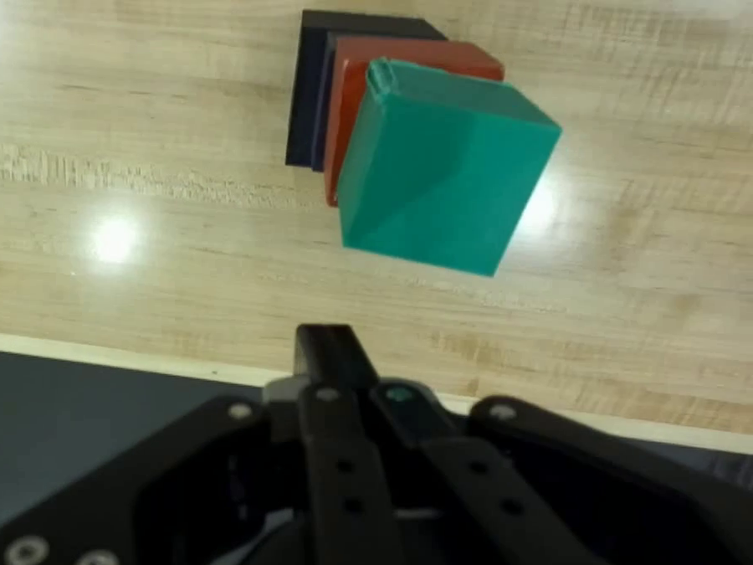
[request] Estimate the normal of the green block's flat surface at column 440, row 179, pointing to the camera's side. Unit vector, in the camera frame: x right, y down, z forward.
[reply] (0.05, 0.52, -0.85)
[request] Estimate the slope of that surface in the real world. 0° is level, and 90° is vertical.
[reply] 2 degrees
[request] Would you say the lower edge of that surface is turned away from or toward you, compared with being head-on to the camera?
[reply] Away
